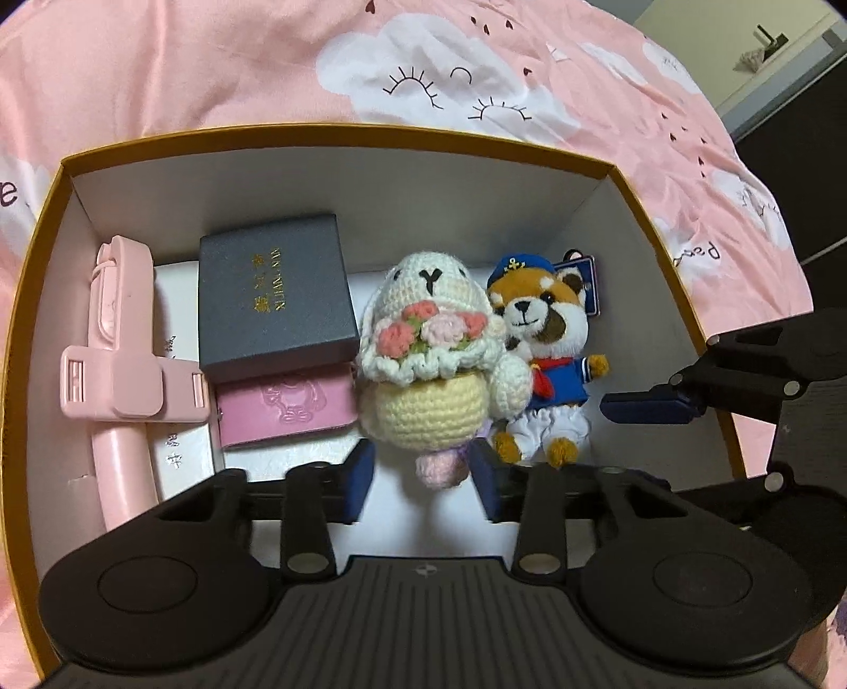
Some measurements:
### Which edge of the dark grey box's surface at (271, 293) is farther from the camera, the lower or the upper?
upper

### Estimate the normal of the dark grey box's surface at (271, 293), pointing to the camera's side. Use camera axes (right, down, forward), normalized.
x=0.20, y=-0.34, z=-0.92

